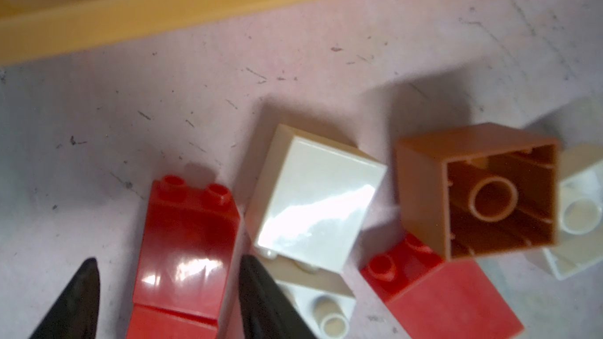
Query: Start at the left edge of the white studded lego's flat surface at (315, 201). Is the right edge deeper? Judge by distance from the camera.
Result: yes
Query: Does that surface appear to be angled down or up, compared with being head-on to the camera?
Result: down
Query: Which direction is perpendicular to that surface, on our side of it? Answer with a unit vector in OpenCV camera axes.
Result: x=0.32, y=0.36, z=-0.88
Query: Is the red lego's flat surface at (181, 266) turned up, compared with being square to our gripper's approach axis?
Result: yes
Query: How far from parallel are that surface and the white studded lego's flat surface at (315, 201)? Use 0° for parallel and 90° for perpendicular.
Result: 3°
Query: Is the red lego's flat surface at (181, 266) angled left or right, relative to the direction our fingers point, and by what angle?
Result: 0°
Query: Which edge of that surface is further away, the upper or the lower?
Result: the lower edge
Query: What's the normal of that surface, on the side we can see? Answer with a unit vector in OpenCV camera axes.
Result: x=0.38, y=0.36, z=-0.85
